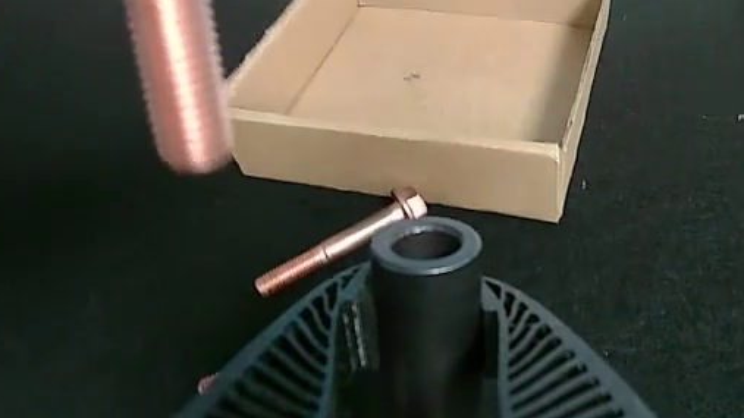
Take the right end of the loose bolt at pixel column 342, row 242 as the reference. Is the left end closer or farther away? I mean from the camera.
closer
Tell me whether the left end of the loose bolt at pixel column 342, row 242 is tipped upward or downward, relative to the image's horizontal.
downward
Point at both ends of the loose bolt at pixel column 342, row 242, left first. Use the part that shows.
column 257, row 292 and column 421, row 196
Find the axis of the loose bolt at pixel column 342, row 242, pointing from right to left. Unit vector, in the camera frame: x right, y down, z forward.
(-0.84, 0.48, -0.24)
